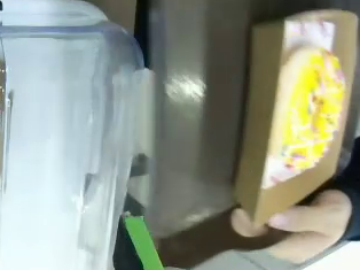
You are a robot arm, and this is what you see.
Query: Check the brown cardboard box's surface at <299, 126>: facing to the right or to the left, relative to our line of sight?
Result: to the right
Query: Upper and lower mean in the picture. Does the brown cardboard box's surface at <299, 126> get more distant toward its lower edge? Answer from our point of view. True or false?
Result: true
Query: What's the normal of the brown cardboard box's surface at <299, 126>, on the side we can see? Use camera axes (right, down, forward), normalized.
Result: (0.62, 0.35, -0.71)
